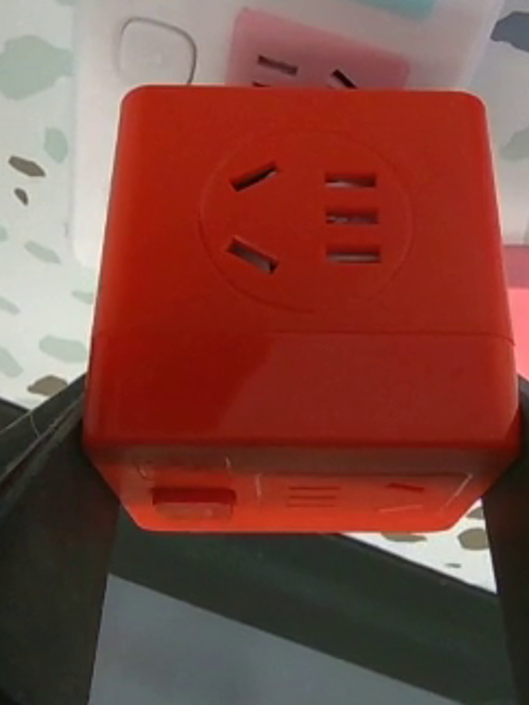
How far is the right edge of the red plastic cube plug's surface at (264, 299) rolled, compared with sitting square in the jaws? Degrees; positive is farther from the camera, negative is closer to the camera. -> 2
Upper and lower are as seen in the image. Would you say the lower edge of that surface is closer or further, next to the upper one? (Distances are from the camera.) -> Closer
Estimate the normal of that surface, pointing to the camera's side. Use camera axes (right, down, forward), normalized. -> (-0.01, -0.34, -0.94)
